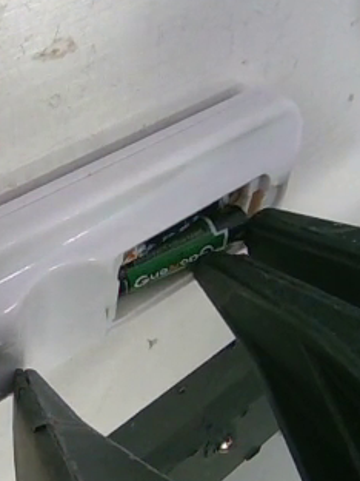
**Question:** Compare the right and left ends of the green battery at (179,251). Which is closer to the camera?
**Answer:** left

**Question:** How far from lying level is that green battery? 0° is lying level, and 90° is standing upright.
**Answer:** 3°

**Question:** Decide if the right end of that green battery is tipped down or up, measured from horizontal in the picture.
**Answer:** up

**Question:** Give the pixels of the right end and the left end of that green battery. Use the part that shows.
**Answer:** (242,211) and (119,288)

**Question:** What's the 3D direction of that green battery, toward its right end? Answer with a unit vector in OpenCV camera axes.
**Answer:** [0.69, -0.44, 0.58]

